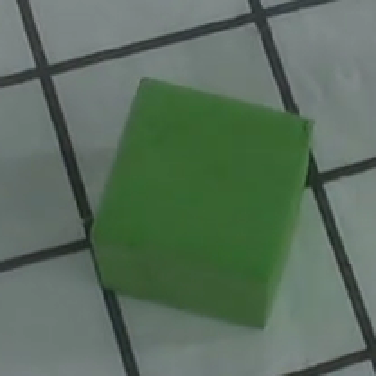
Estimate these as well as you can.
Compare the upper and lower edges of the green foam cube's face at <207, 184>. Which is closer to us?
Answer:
lower
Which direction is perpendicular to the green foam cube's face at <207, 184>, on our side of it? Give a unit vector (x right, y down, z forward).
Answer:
[-0.01, -0.34, -0.94]
